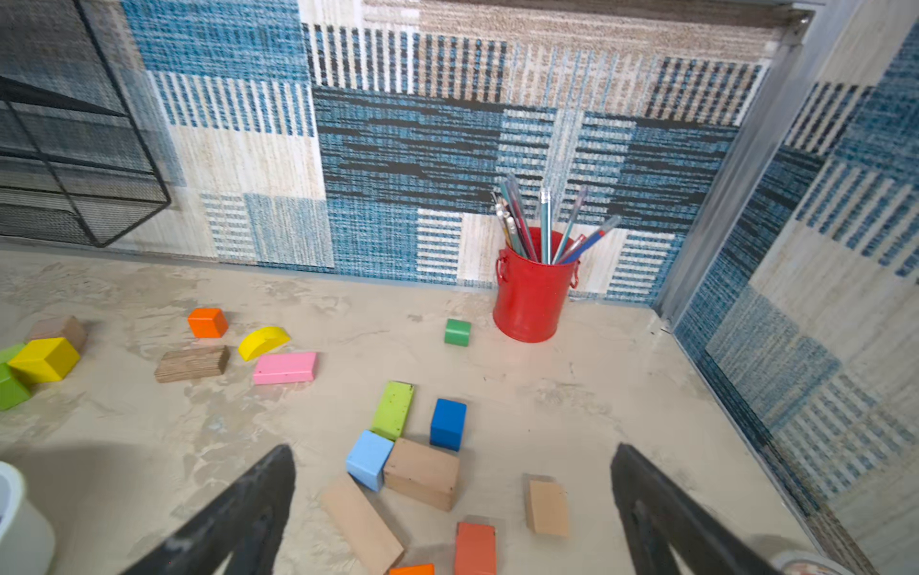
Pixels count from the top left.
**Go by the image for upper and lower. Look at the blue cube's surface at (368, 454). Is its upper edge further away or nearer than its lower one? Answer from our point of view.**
further away

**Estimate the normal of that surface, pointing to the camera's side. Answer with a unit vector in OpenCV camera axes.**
(0.07, -0.80, -0.59)

